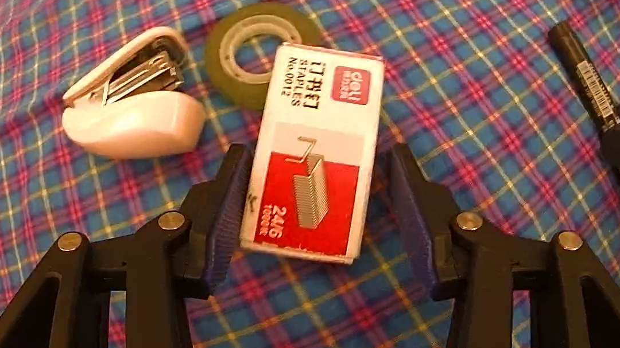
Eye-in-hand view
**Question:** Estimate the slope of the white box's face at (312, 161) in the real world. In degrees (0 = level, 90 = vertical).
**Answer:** 9 deg

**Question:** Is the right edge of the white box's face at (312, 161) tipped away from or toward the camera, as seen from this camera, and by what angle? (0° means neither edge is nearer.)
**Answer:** 0 deg

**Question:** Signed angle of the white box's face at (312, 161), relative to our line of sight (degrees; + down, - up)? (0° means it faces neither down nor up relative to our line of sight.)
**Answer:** -7

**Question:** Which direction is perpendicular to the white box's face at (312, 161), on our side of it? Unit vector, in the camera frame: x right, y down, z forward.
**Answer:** x=-0.01, y=-0.08, z=-1.00

